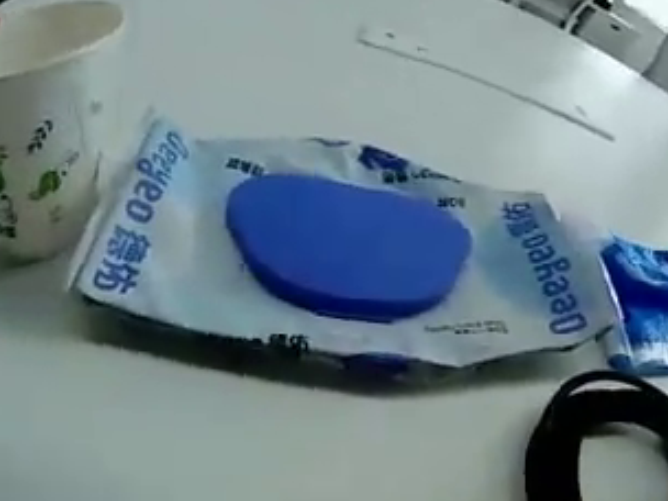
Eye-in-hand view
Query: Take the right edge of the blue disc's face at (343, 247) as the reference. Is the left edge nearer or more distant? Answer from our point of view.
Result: nearer
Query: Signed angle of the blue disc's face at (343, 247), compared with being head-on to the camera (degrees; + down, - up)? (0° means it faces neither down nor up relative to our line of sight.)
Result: -47
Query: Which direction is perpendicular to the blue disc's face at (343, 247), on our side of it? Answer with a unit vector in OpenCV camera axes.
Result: x=0.22, y=-0.71, z=-0.67
